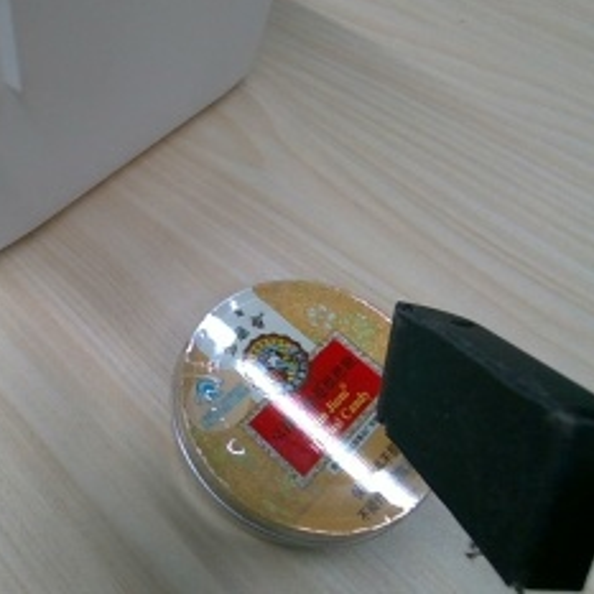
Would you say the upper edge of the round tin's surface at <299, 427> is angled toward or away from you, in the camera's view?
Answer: Away from me
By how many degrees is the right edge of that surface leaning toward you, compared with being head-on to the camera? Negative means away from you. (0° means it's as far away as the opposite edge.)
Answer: -20
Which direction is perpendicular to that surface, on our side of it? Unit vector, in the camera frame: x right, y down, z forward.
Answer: (0.30, -0.50, -0.81)
